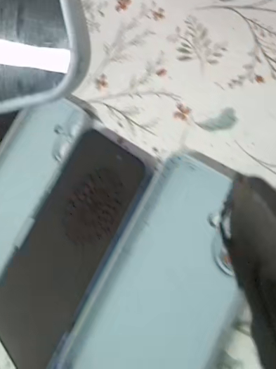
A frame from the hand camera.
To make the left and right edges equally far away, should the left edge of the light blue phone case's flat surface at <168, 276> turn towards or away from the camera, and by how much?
turn it 28 deg towards the camera
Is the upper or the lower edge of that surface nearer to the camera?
lower
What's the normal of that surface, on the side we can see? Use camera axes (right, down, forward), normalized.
(-0.49, -0.37, -0.79)
